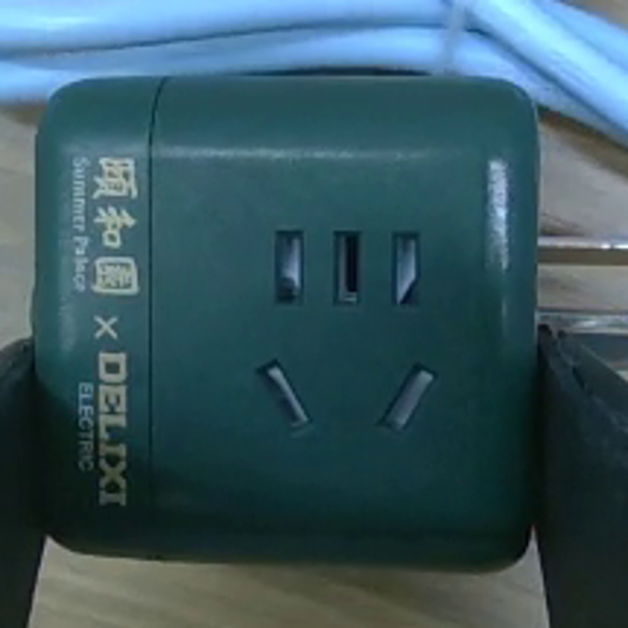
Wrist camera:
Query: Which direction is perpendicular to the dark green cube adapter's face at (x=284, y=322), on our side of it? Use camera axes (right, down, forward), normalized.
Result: (-0.09, 0.09, -0.99)
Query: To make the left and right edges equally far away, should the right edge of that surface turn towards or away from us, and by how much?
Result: Turn it away from us by 7 degrees.
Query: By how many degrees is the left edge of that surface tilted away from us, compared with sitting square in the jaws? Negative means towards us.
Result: 4
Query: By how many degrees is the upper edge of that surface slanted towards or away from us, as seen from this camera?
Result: Towards by 6 degrees.
